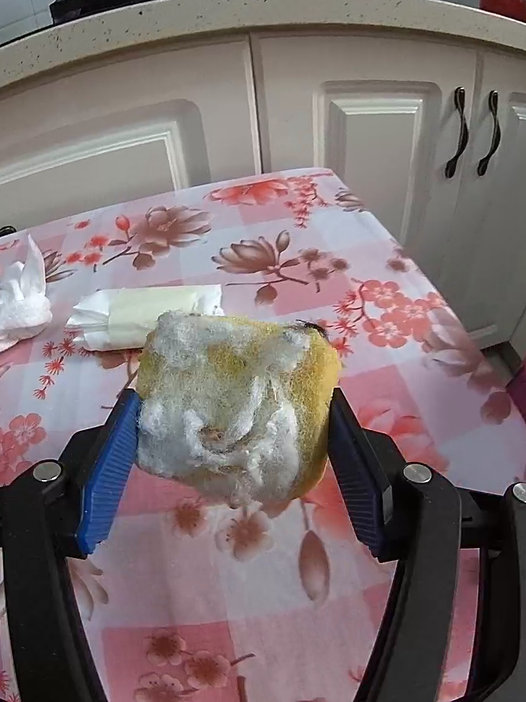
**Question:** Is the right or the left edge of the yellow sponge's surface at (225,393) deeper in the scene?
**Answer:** the left edge

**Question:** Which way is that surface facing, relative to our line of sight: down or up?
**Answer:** up

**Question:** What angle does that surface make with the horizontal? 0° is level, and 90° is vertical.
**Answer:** 20 degrees

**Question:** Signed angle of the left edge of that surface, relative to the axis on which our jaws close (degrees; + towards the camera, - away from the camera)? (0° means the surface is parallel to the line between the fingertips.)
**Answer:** -15

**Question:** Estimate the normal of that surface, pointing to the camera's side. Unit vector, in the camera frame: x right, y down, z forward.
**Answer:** (-0.18, -0.34, -0.92)

